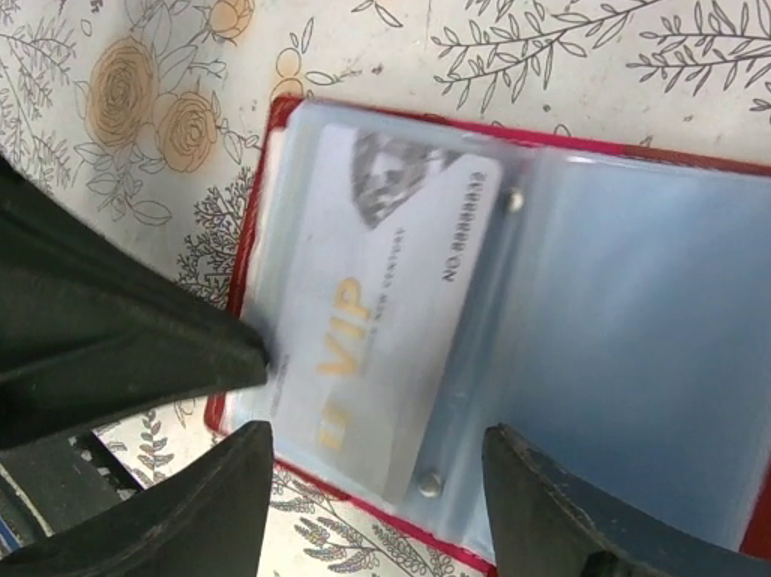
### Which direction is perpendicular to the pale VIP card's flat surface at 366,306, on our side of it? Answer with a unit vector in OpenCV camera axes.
(-0.54, -0.05, -0.84)

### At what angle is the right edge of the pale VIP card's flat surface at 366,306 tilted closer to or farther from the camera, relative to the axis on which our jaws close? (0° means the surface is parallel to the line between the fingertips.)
Closer by 33°

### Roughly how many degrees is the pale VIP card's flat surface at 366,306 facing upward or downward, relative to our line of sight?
Up by 2°

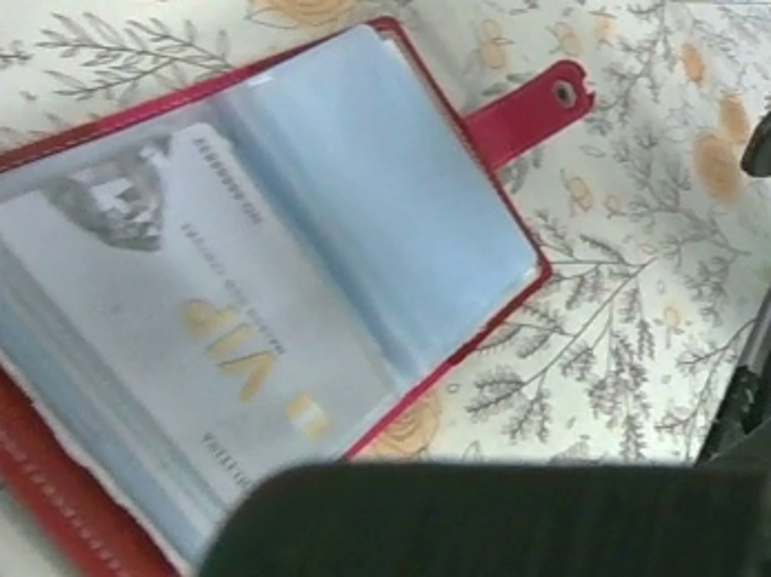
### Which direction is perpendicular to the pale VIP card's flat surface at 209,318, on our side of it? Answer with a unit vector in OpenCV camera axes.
(0.63, -0.25, -0.73)

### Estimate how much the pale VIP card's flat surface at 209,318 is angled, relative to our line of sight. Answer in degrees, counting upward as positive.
16

